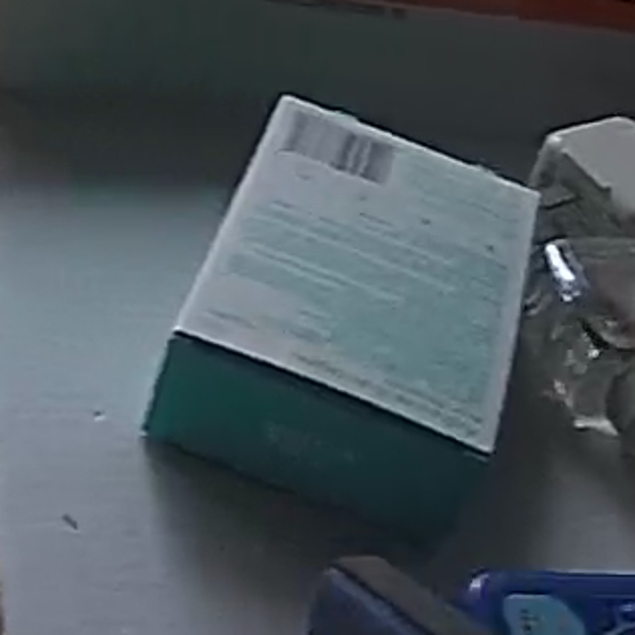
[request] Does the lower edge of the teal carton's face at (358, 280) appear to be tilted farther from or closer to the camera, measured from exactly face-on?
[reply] Closer
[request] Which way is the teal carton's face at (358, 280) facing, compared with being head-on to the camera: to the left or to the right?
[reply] Right
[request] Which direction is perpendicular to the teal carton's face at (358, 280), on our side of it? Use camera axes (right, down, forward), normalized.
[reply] x=0.29, y=-0.72, z=-0.63
